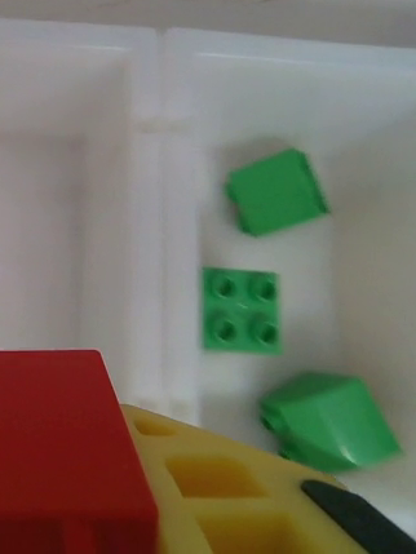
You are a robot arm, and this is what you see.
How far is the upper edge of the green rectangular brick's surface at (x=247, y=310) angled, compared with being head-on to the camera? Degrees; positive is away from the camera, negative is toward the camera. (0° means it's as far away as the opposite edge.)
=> 2
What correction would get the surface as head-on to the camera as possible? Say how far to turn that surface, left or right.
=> Turn it 23 deg left
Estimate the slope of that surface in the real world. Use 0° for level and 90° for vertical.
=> 5 deg
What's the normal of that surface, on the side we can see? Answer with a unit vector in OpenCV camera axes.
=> (0.33, -0.09, -0.94)
